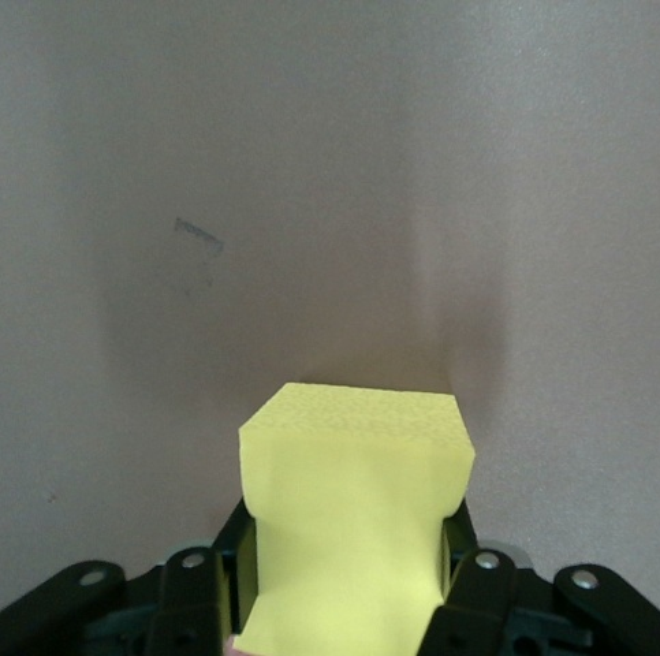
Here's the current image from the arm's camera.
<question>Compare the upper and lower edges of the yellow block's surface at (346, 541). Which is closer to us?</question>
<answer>upper</answer>
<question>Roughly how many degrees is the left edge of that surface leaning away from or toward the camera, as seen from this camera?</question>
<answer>4° away</answer>
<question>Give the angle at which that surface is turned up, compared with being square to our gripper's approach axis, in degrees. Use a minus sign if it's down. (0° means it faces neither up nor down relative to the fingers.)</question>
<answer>-3</answer>
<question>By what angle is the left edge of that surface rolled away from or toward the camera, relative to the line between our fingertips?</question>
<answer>1° toward</answer>
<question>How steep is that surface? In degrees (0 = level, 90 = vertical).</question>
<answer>6°</answer>
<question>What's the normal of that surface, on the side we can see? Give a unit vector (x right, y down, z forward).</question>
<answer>x=-0.09, y=0.13, z=-0.99</answer>
